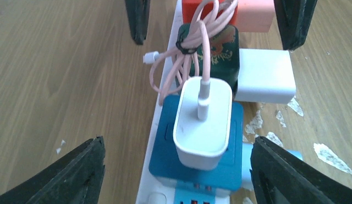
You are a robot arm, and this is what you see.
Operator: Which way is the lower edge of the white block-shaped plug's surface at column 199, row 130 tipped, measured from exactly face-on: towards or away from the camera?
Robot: towards the camera
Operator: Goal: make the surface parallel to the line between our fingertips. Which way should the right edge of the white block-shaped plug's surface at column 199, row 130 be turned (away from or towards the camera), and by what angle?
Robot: turn it away from the camera by 4 deg
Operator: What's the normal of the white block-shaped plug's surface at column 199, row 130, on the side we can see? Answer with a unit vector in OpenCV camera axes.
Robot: x=-0.08, y=-0.42, z=-0.90
